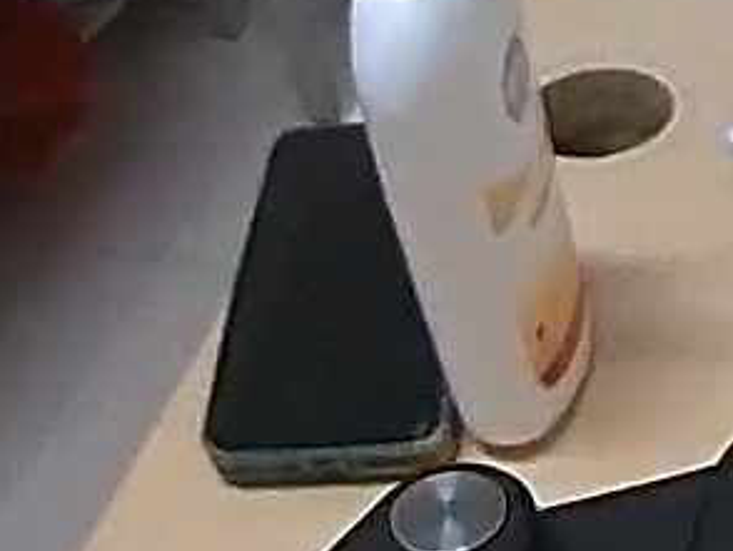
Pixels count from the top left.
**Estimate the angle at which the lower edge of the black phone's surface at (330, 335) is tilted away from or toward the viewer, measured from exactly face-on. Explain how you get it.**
Normal (right, down, forward): [-0.25, -0.76, -0.61]
Result: Toward by 49°

